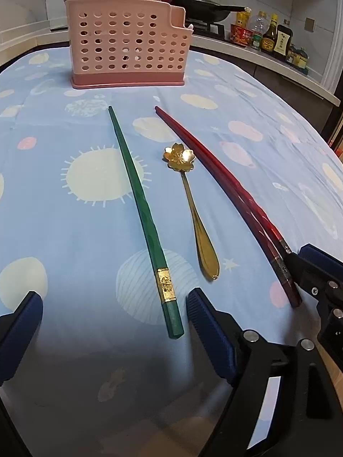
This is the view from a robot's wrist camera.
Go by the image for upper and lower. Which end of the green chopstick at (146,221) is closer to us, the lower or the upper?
The lower end.

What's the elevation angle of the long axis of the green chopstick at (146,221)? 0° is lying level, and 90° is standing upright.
1 degree.

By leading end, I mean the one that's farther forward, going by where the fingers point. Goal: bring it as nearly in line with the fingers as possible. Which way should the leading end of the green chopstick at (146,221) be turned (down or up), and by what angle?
Turn it down by 42 degrees.

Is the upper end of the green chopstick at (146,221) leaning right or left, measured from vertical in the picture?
Left.

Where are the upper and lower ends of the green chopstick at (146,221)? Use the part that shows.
(109,106) and (177,338)

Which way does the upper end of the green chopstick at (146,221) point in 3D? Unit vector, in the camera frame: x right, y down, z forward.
x=-0.29, y=-0.83, z=0.48

